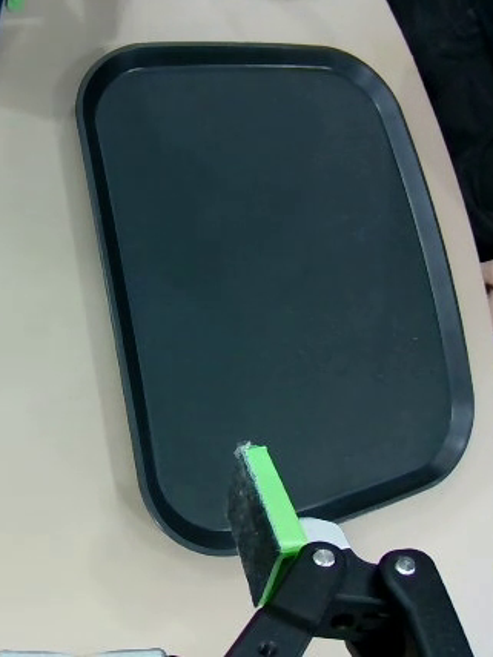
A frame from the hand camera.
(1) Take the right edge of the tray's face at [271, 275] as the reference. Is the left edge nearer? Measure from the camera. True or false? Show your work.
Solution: Normal (right, down, forward): [0.38, -0.14, -0.91]
Result: true
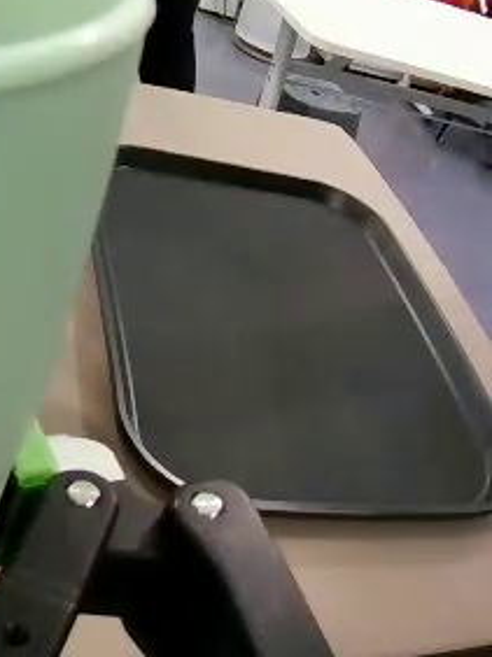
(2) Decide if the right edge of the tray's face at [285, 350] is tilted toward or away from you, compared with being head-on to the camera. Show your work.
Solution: Normal (right, down, forward): [0.37, -0.76, -0.53]
Result: away
